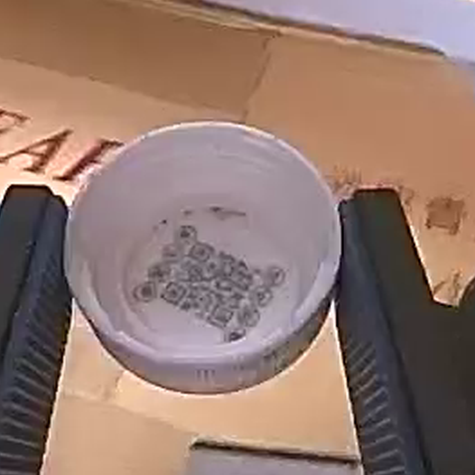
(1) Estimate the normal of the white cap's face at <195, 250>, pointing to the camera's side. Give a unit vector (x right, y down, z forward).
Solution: x=-0.05, y=-0.18, z=-0.98
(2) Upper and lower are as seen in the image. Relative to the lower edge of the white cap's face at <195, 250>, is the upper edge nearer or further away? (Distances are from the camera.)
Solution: further away
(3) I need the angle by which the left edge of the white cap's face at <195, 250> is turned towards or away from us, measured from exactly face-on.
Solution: away by 5°
